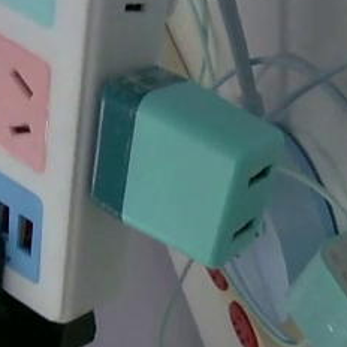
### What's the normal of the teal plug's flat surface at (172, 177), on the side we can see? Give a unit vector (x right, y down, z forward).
[-0.62, 0.29, -0.73]

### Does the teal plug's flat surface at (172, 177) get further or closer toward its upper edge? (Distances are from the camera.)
Closer

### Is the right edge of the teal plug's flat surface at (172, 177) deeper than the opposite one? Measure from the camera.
No

